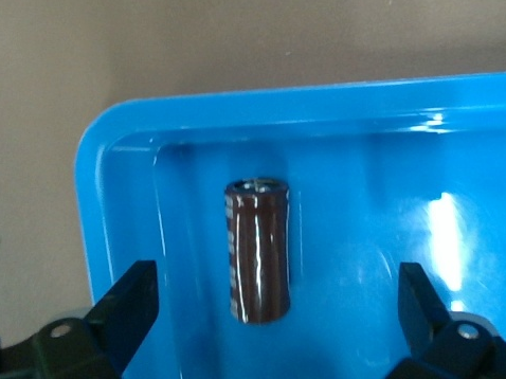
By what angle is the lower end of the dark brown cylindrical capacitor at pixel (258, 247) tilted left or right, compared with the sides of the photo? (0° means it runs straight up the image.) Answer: 1° right
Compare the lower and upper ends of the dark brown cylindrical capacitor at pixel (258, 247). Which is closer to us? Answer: the upper end
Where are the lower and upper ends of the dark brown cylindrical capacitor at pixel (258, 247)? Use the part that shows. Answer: (259, 323) and (256, 178)
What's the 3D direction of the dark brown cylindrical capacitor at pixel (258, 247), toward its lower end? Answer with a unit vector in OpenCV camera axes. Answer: x=0.03, y=0.97, z=0.26
